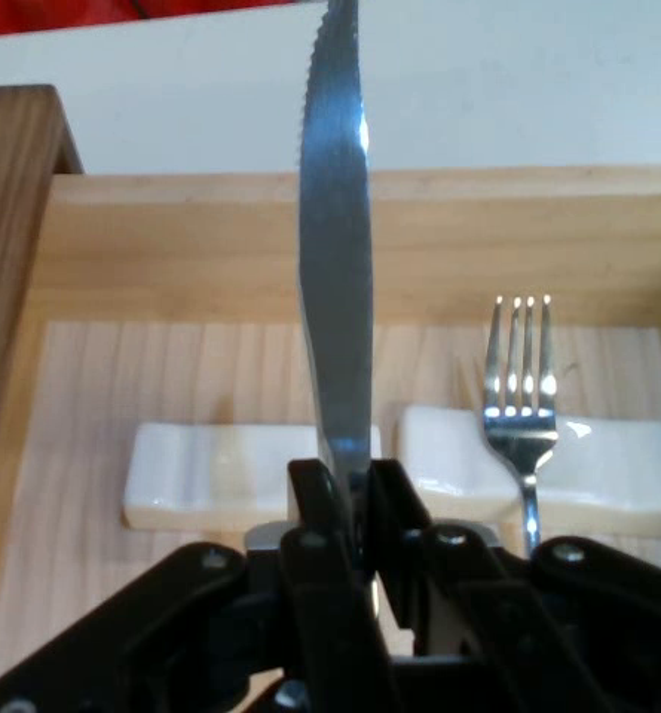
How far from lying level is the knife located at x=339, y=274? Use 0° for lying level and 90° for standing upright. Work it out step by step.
Ends: lower x=348, y=534; upper x=331, y=0
Axis, upper to lower (right, down, forward): x=0.04, y=0.98, z=0.17
Up: x=0.01, y=-0.52, z=-0.85
Result: 41°

